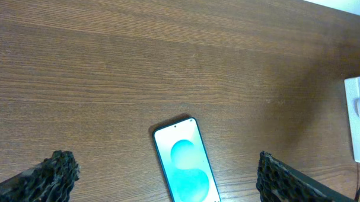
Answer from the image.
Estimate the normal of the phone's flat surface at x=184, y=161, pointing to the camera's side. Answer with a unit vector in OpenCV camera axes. (0.37, -0.09, -0.92)
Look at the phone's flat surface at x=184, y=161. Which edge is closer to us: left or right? the left edge
